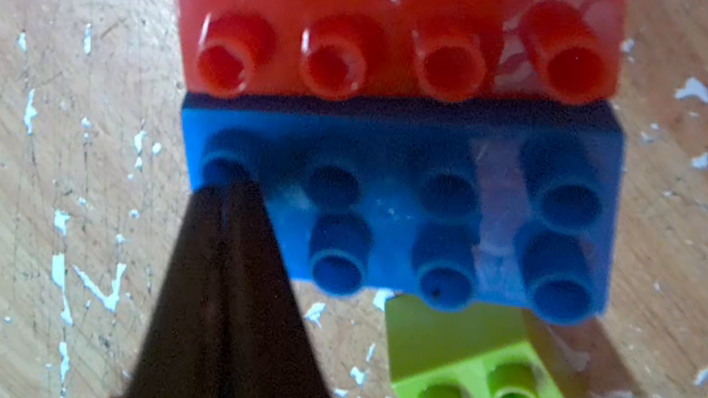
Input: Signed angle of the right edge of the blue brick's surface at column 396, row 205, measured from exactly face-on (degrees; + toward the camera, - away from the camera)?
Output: -4
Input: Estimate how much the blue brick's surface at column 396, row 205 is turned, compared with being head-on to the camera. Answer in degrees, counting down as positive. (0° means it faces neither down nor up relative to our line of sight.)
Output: 43
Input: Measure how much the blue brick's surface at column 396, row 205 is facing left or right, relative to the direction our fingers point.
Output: left by 9 deg
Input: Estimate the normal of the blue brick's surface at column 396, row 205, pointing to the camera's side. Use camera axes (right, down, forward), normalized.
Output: (0.00, 0.68, -0.74)
